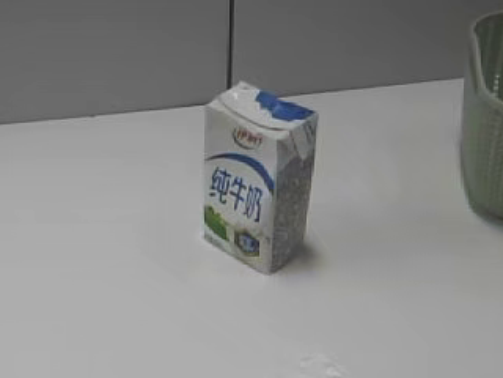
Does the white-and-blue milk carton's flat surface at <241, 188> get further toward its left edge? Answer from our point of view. yes
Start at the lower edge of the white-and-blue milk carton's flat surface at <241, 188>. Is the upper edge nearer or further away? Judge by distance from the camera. nearer
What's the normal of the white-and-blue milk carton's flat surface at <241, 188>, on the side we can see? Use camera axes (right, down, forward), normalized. (-0.66, 0.34, -0.67)
